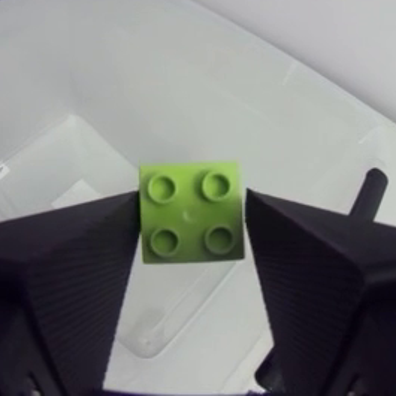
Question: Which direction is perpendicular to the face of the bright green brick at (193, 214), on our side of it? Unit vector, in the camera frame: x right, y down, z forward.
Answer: [0.03, 0.07, -1.00]

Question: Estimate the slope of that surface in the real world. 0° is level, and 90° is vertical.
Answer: 32°

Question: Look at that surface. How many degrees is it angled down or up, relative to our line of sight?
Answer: down by 7°

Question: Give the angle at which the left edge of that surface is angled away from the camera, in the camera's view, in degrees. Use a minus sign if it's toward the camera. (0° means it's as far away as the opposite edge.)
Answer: -1

